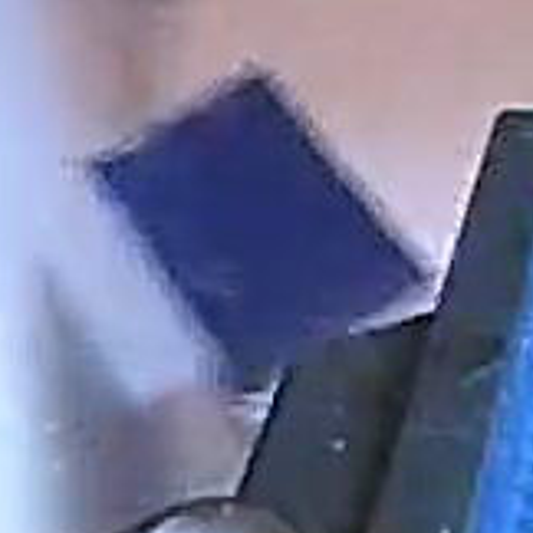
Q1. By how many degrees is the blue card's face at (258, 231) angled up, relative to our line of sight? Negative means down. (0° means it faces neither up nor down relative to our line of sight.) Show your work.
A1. Normal (right, down, forward): (-0.29, -0.51, -0.81)
Result: 33

